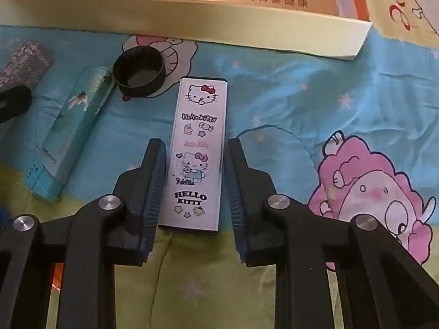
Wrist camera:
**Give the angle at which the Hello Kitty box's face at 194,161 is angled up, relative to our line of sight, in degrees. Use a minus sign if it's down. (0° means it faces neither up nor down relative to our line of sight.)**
20

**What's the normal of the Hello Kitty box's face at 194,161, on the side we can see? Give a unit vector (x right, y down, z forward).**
x=-0.04, y=-0.33, z=-0.94

